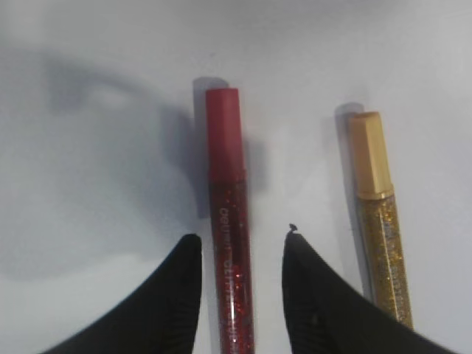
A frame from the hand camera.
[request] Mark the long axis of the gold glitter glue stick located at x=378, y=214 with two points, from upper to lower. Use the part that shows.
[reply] x=363, y=113 and x=394, y=327
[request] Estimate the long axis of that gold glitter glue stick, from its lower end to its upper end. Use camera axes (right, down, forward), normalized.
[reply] x=-0.23, y=-0.93, z=-0.29
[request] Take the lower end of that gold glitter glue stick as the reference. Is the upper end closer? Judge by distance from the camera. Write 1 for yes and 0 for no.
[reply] 1
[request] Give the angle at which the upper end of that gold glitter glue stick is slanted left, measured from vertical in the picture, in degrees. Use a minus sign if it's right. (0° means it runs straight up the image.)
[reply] 8
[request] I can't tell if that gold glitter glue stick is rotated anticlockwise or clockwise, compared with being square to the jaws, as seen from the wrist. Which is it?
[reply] Anticlockwise.
